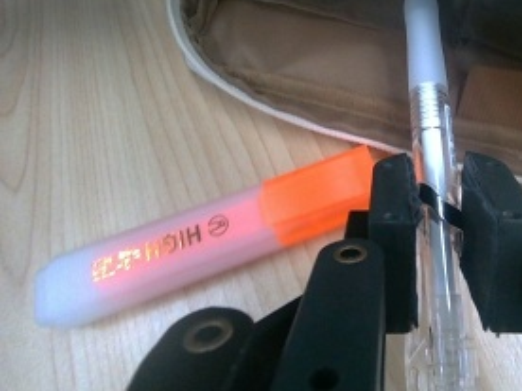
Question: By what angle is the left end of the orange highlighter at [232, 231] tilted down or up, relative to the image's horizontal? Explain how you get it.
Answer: Ends: left [32, 310]; right [377, 175]
Result: down by 21 deg

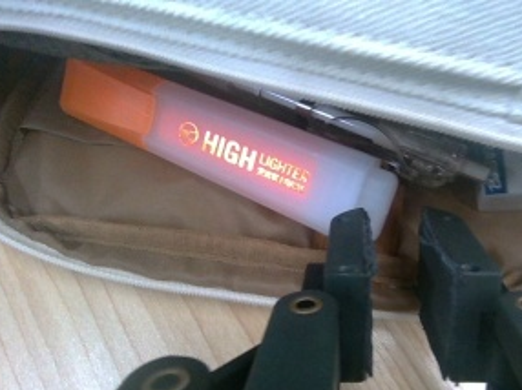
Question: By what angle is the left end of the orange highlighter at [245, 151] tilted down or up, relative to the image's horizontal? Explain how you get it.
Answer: Ends: left [61, 77]; right [388, 209]
Result: up by 22 deg

